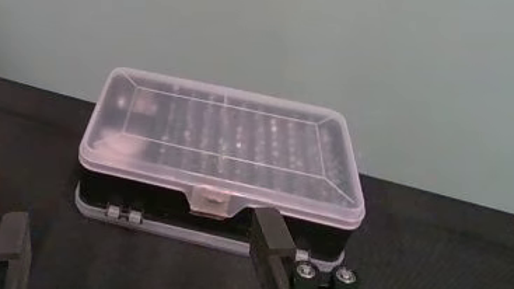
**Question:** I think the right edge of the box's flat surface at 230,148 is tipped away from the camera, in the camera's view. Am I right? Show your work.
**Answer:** Normal (right, down, forward): x=0.24, y=-0.72, z=-0.65
Result: Yep.

